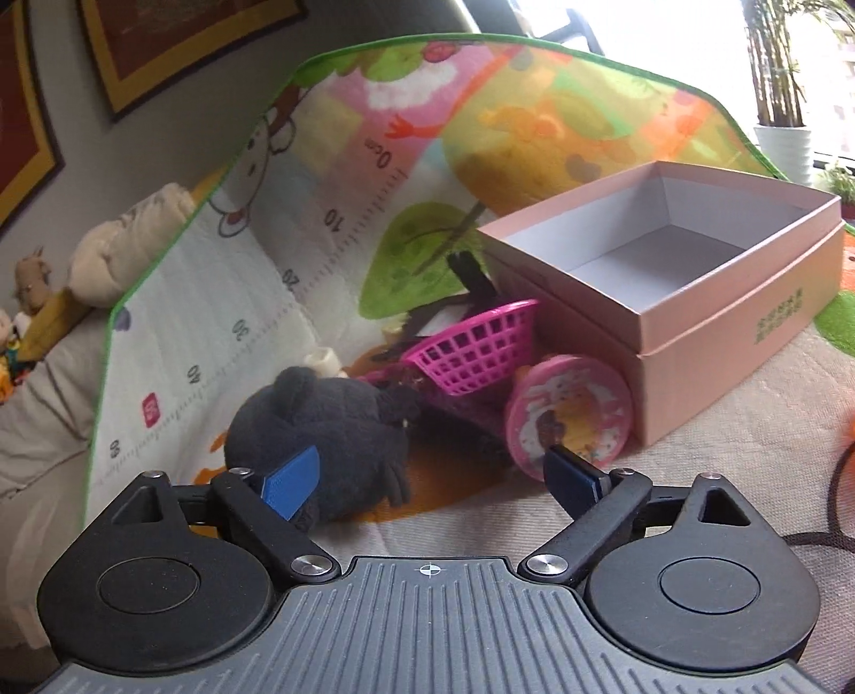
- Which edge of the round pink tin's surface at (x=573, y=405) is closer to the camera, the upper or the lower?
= Upper.
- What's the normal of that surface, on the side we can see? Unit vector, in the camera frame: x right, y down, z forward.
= (0.04, 0.17, -0.98)
